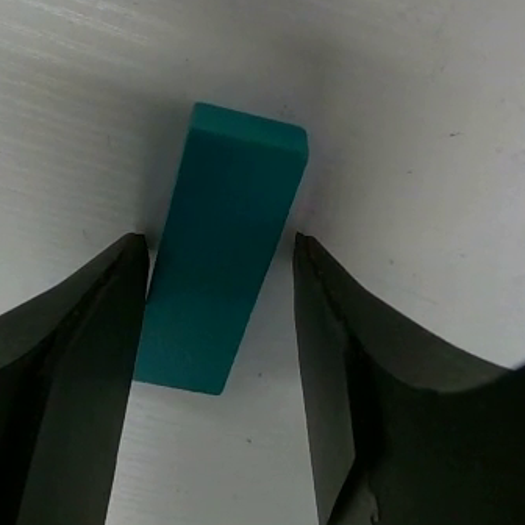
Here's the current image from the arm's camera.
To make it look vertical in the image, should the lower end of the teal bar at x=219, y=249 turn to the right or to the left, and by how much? turn it to the right by 16°
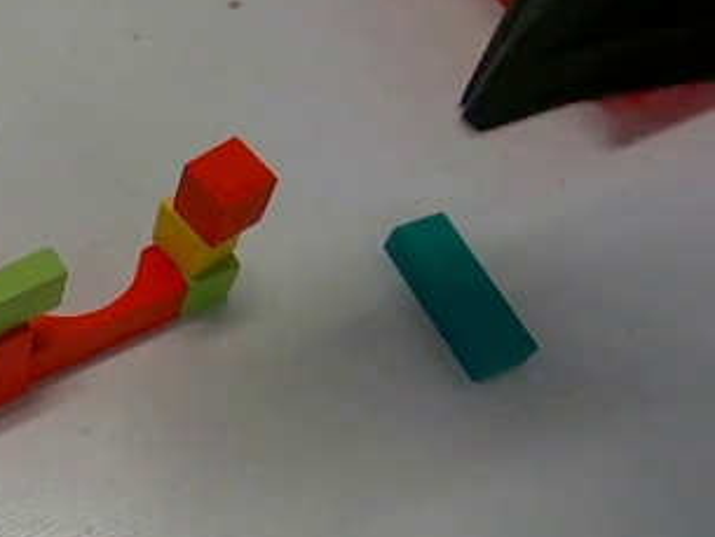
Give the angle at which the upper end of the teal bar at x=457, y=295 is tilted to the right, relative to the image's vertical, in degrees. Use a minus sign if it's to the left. -34
